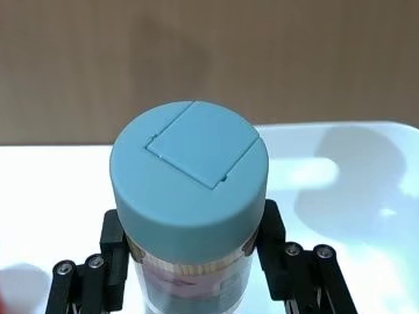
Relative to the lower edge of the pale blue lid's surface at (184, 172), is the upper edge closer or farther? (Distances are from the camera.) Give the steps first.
Normal (right, down, forward): [0.03, -0.62, -0.78]
Result: Farther
